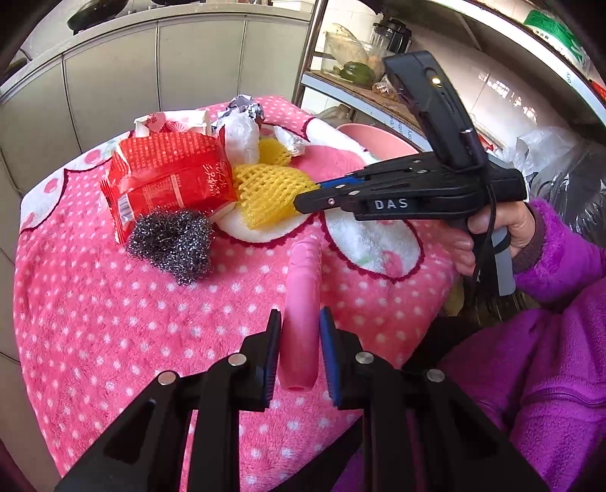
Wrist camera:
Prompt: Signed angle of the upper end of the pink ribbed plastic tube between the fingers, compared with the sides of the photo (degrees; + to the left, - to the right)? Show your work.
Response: Ends: upper (305, 237); lower (296, 391)
Result: -3

